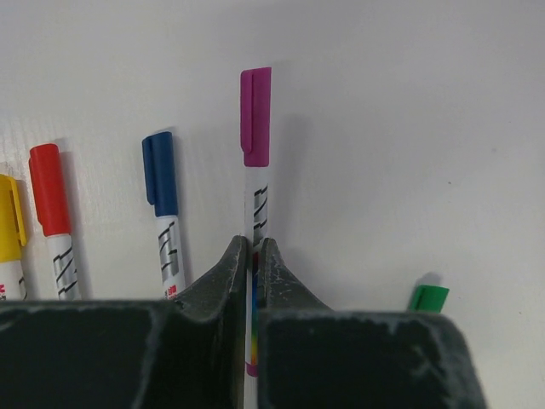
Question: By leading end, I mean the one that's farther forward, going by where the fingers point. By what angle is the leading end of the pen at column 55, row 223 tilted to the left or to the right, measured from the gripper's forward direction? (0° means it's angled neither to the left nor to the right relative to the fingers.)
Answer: 17 degrees left.

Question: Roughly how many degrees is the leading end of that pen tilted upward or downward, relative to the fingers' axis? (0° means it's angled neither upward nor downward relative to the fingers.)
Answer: 38 degrees up.

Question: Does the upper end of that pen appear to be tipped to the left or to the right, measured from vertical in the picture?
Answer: Left.

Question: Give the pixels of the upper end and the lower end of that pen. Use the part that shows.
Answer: column 39, row 143 and column 71, row 301

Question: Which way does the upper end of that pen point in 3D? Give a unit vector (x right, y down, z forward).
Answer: x=-0.23, y=-0.97, z=0.05

